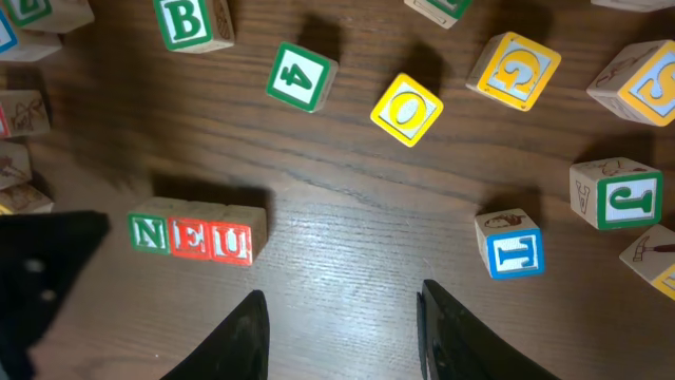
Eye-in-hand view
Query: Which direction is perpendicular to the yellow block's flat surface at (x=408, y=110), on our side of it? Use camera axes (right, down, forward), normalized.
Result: (-0.12, 0.30, -0.95)
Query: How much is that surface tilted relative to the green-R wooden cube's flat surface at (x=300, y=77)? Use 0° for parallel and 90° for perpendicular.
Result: 3°
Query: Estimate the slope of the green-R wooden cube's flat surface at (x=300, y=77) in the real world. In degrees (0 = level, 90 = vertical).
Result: 0°
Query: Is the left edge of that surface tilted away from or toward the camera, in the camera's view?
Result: away
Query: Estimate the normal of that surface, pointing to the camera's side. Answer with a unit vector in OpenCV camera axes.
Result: (-0.15, 0.33, -0.93)
